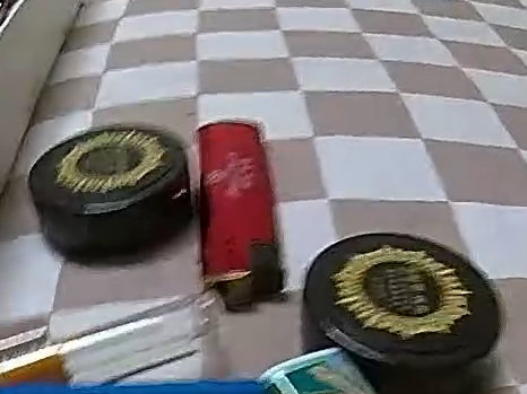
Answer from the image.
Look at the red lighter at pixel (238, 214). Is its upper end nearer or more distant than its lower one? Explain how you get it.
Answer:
Ends: upper (226, 120); lower (248, 308)
Axis, lower to upper (right, down, forward): x=-0.09, y=-0.61, z=0.79
Result: More distant
